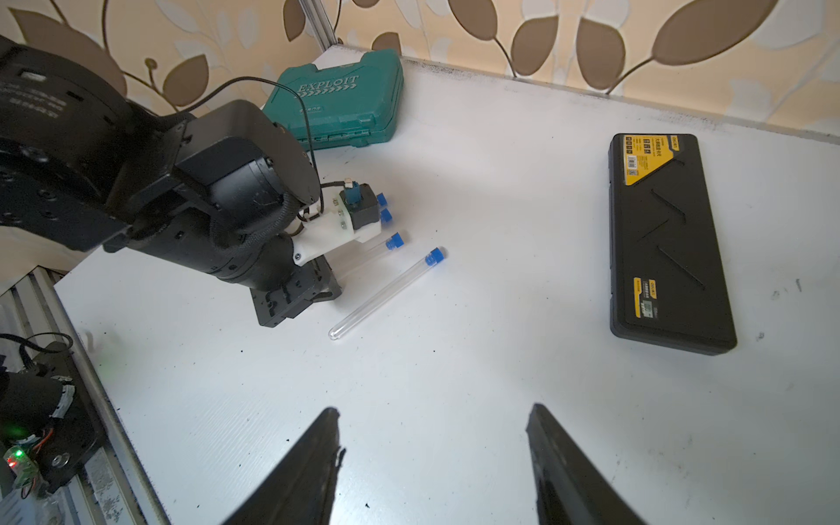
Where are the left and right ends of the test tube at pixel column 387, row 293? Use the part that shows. column 329, row 337 and column 441, row 251
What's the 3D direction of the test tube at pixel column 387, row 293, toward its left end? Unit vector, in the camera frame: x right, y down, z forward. [-0.81, 0.58, -0.13]
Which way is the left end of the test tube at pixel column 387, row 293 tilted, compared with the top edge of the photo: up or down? down
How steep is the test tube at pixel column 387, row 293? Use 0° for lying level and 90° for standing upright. 0 degrees
